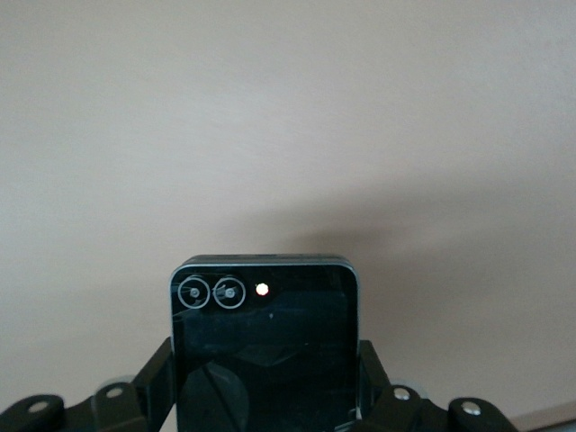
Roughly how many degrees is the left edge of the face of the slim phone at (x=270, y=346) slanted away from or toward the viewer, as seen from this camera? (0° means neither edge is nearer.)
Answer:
4 deg away
